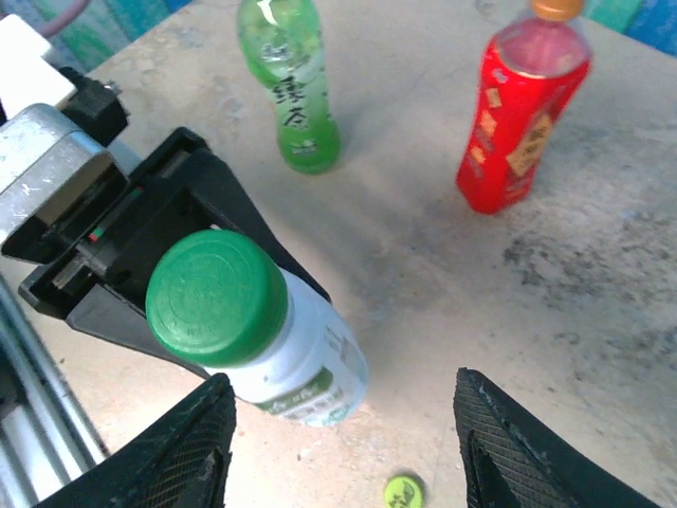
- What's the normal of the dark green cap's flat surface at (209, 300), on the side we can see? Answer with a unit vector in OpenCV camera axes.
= [-0.13, -0.31, -0.94]
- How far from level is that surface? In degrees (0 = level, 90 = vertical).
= 6 deg
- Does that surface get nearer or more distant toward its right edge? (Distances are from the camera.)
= Nearer
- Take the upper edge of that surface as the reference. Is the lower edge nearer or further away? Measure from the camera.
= Nearer
